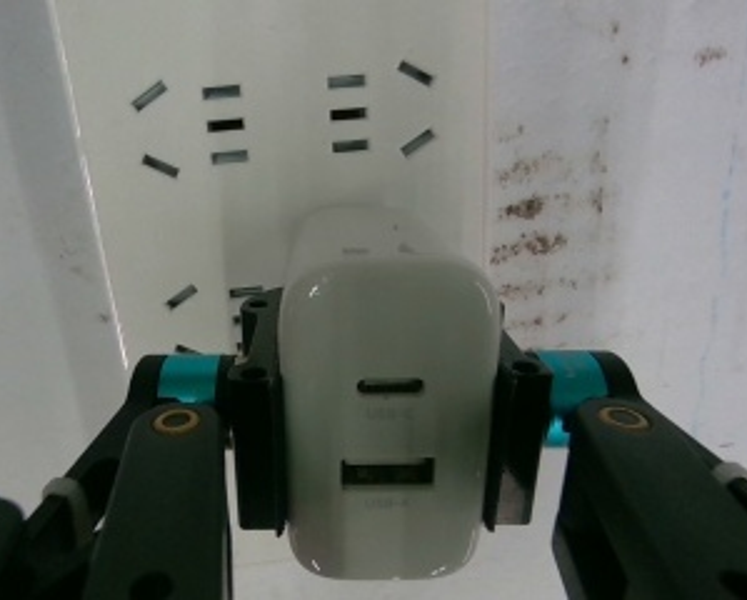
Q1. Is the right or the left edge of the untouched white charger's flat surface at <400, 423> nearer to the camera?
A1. Left.

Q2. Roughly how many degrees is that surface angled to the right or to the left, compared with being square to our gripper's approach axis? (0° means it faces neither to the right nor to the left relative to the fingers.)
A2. Right by 2°.

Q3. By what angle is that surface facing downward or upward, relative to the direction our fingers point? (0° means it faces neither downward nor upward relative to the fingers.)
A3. Up by 2°.

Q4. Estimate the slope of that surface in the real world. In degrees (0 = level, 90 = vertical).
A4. 3°.

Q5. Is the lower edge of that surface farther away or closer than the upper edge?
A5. Farther away.

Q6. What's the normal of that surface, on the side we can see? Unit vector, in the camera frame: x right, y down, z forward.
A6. x=0.15, y=0.28, z=-0.95

